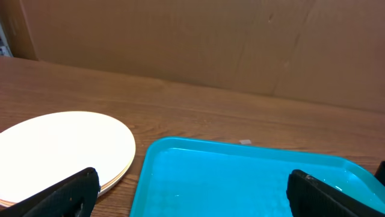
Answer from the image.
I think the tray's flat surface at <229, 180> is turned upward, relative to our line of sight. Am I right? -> yes
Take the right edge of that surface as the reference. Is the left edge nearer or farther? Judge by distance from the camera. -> nearer
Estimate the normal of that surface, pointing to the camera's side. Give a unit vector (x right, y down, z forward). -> (0.16, -0.85, -0.50)
